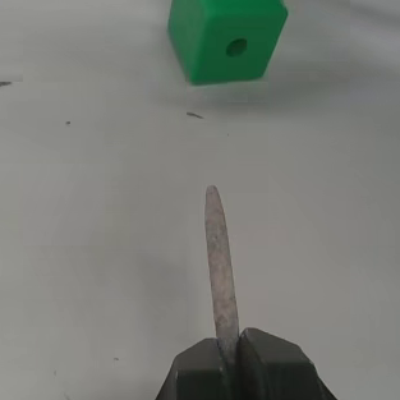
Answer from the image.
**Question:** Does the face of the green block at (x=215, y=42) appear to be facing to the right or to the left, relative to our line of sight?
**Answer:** right

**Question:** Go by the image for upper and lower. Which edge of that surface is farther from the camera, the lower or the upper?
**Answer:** lower

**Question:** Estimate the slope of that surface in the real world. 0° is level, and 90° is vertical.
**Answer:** 89°

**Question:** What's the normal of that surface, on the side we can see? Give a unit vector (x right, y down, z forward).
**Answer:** (0.29, 0.79, -0.53)

